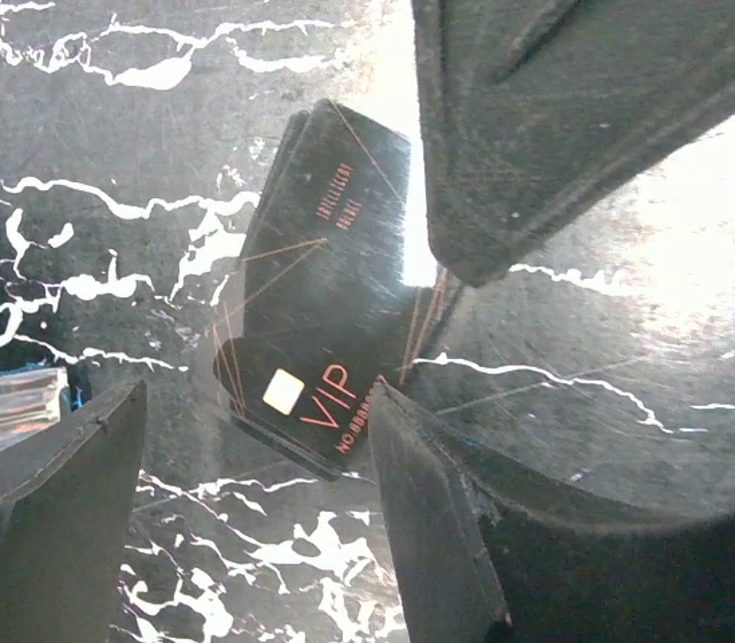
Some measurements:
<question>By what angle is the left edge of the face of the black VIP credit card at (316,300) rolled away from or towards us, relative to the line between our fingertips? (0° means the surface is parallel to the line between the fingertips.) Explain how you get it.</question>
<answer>Normal (right, down, forward): x=-0.17, y=0.08, z=-0.98
Line between the fingertips: x=0.98, y=0.00, z=0.18
Result: Away by 20°</answer>
